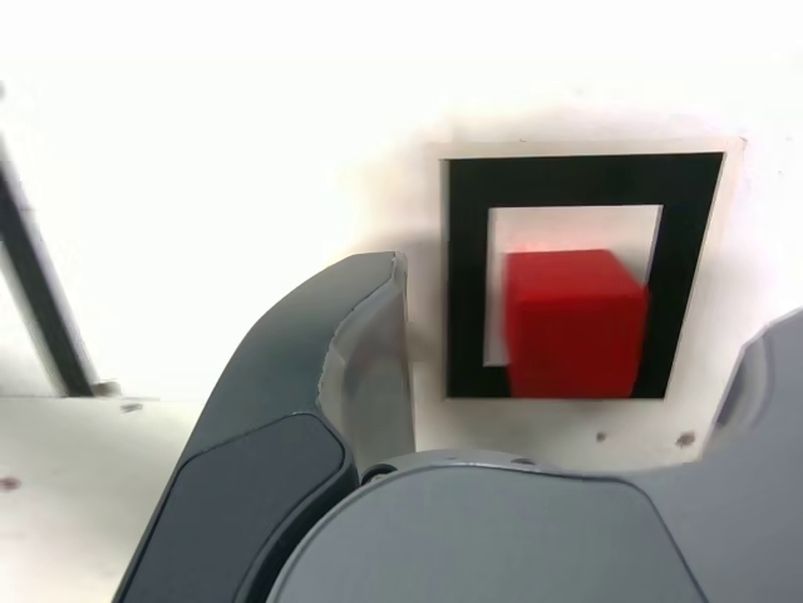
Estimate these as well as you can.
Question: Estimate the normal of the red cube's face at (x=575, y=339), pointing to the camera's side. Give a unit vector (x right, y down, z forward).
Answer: (-0.09, 0.46, -0.89)

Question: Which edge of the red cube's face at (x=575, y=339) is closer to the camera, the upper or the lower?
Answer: Upper

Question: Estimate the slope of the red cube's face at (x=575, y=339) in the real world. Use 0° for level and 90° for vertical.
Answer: 1°

